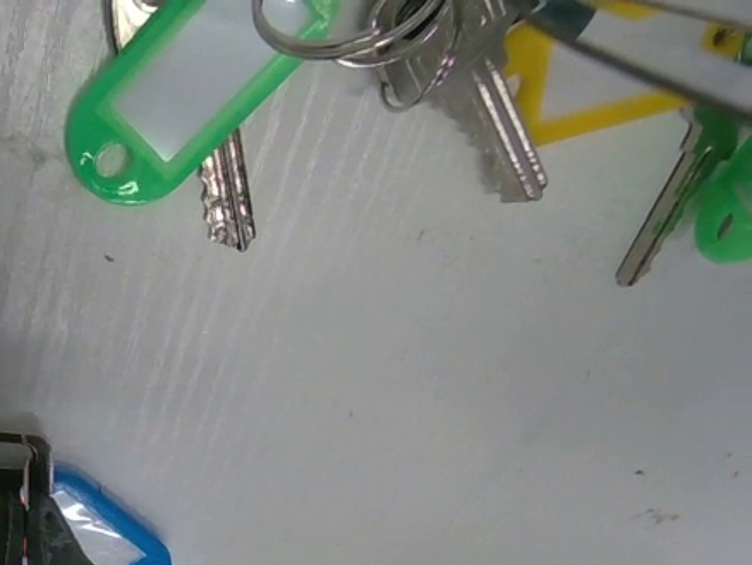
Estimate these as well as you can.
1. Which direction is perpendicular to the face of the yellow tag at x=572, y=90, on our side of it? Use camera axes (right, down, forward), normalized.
(0.60, 0.42, -0.68)
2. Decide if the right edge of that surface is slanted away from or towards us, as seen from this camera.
Away
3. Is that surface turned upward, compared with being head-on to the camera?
No
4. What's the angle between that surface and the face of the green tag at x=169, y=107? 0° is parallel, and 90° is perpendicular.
8 degrees
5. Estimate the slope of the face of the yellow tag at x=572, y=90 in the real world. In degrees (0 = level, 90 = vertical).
0 degrees
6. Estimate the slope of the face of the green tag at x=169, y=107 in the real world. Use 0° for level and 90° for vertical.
7 degrees
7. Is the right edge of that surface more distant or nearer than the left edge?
More distant
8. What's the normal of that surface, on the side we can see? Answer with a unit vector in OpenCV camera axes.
(0.56, 0.33, -0.76)
